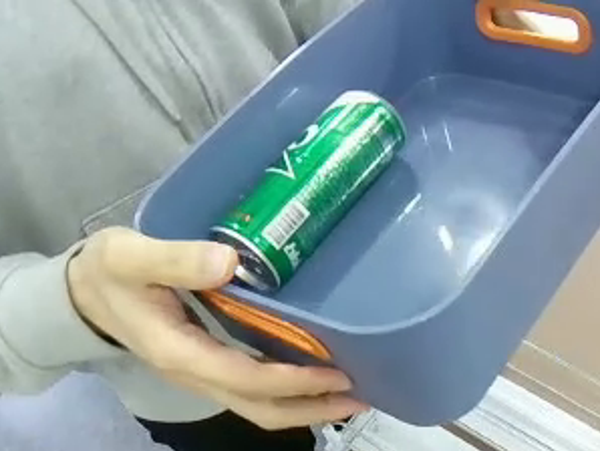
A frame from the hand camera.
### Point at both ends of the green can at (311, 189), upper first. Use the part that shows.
(388, 103) and (237, 278)

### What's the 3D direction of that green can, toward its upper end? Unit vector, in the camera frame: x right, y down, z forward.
[0.58, -0.70, 0.41]

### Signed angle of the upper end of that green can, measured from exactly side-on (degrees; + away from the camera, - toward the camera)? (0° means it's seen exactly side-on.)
28

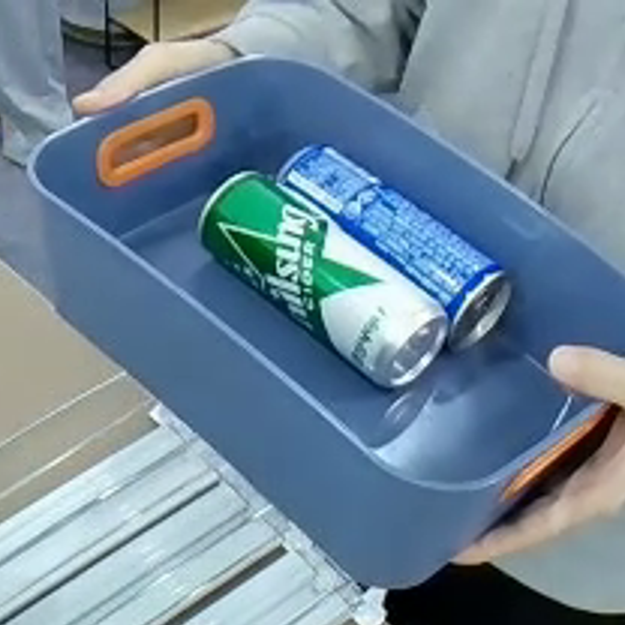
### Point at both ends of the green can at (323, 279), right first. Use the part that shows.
(430, 364) and (213, 198)

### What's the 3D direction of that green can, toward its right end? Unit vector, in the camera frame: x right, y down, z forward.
[0.72, 0.57, -0.40]

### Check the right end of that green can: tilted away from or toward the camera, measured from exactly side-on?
Toward.

